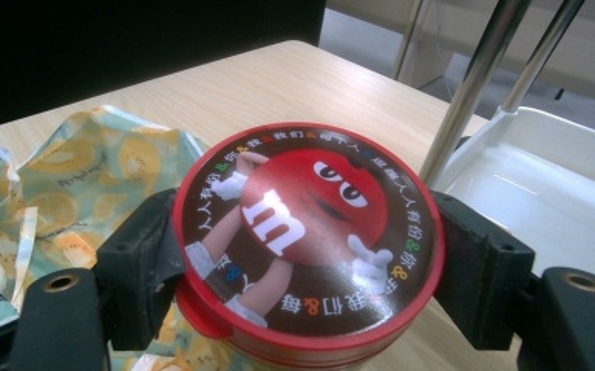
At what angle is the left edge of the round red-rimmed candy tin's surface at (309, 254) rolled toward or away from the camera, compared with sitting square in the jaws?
1 deg toward
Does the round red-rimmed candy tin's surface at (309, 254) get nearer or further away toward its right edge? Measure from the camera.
Further away
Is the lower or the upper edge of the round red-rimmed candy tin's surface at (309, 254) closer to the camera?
Lower
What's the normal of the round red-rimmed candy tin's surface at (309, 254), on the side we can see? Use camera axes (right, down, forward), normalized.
[0.09, -0.62, -0.78]
